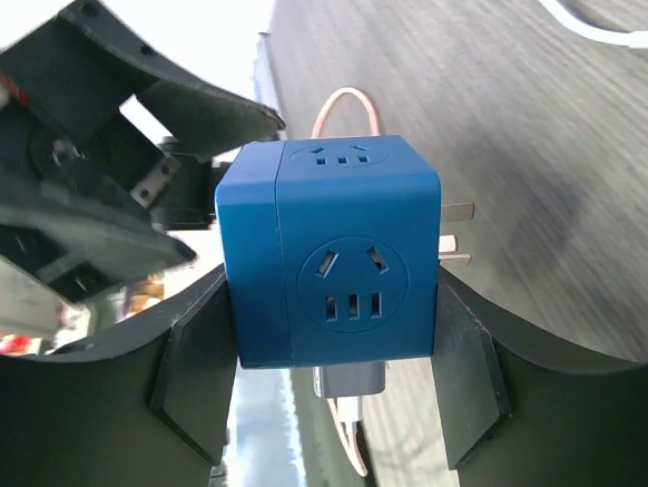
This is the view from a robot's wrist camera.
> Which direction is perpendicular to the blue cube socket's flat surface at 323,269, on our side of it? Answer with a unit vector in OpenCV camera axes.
(0.02, 0.36, -0.93)
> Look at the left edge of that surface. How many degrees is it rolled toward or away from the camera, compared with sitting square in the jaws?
4° toward.
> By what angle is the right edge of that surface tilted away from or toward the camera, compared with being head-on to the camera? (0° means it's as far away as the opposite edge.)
1° away.
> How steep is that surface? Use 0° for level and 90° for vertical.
74°.
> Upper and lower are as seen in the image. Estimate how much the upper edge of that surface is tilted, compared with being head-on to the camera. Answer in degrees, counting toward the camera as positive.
25
